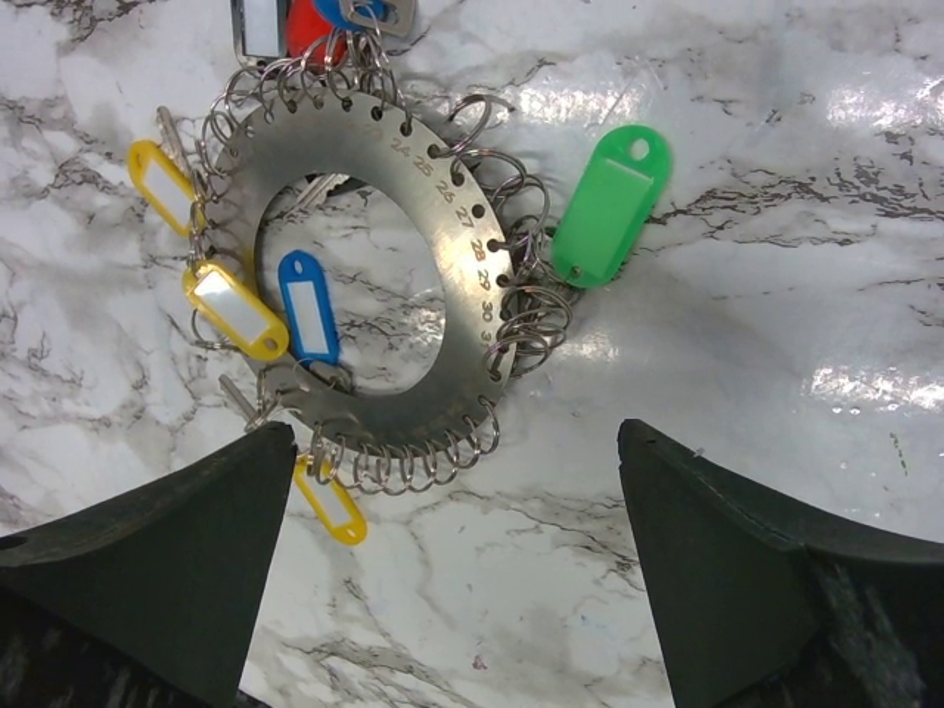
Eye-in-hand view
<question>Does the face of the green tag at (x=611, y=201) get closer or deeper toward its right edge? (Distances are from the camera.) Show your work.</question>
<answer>Normal (right, down, forward): (-0.39, 0.21, -0.90)
Result: Closer.</answer>
